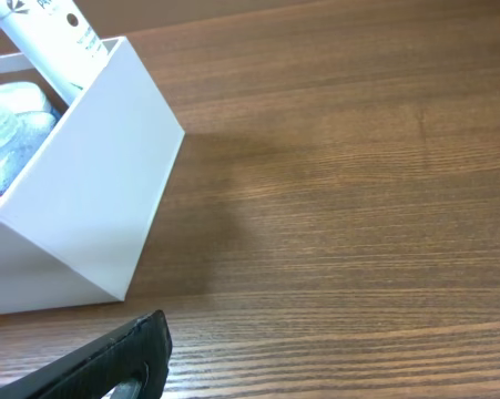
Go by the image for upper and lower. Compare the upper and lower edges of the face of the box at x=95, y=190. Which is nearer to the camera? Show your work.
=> Normal (right, down, forward): x=0.94, y=-0.12, z=-0.33
Result: The lower edge.
